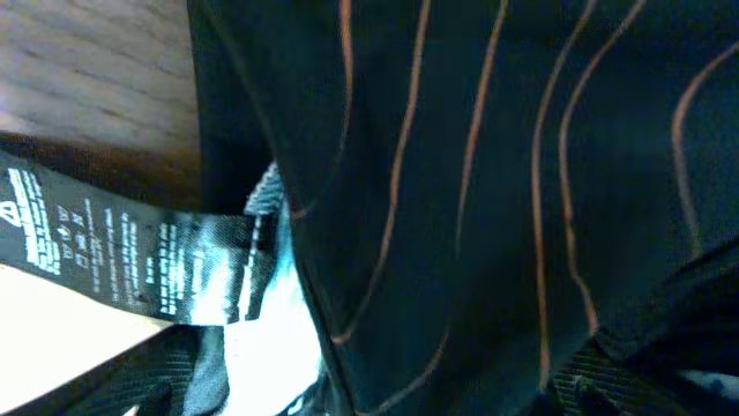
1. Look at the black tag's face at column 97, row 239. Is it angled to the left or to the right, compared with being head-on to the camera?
left
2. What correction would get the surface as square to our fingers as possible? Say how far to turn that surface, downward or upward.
turn it 2 degrees up
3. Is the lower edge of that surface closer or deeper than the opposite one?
deeper
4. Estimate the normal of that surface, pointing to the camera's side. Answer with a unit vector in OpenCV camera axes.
x=-0.10, y=0.46, z=-0.88
